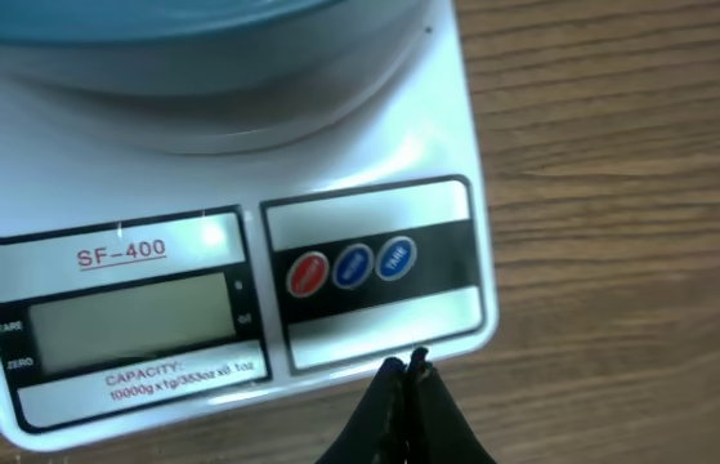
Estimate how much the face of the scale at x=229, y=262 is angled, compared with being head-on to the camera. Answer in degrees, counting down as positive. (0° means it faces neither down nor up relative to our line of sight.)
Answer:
7
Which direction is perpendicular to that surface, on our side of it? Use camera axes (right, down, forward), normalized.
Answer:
[0.12, 0.06, -0.99]
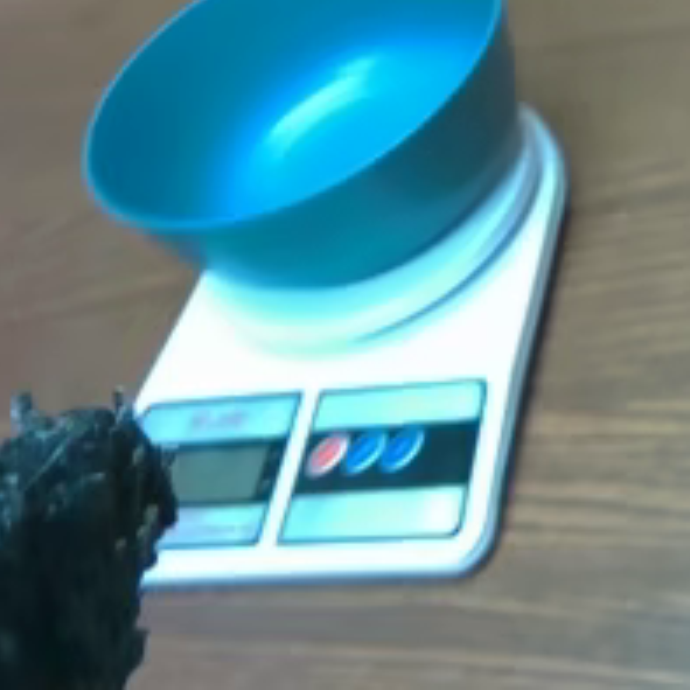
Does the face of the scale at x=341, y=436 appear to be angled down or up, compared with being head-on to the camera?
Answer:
up
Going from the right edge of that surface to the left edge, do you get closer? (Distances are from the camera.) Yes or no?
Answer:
no
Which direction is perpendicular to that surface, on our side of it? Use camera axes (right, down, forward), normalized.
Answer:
[-0.47, -0.50, -0.73]
